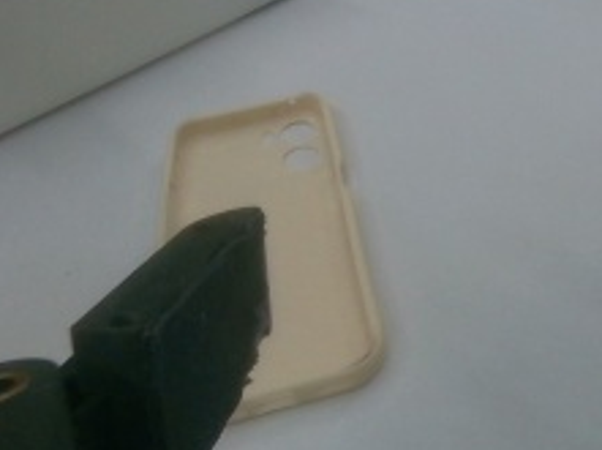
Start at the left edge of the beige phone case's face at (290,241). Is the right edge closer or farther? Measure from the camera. Closer.
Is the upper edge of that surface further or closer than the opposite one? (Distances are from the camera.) Further.
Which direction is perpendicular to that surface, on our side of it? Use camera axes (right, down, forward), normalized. [-0.24, -0.67, -0.71]
